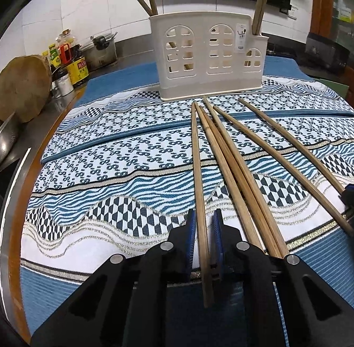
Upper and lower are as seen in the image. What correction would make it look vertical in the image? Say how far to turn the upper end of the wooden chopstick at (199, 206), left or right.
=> Turn it right by 5°
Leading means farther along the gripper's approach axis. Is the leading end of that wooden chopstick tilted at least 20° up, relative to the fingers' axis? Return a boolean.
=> True
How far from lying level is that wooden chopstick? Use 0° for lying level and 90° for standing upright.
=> 0°
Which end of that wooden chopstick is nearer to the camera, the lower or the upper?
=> The lower end
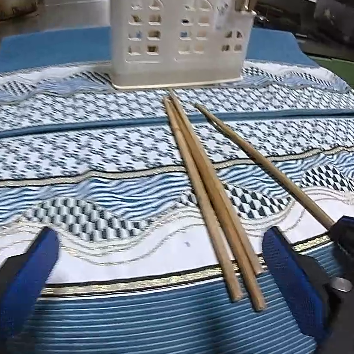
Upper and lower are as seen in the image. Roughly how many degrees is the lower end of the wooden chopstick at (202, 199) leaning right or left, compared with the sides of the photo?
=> Right by 20°
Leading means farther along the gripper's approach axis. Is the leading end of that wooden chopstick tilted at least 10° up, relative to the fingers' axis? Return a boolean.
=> True
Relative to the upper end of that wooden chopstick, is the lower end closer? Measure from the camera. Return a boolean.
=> True
